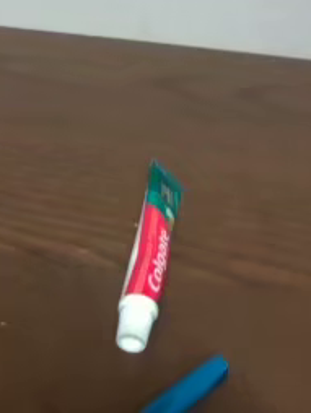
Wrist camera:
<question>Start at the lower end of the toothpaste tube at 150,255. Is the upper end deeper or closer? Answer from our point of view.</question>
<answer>deeper</answer>
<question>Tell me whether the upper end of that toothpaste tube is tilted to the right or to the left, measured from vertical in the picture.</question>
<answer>to the right</answer>
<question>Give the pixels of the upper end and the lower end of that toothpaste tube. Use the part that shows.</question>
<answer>169,165 and 129,352</answer>
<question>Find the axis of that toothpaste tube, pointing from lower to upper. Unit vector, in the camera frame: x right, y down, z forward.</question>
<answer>x=0.15, y=-0.64, z=0.76</answer>
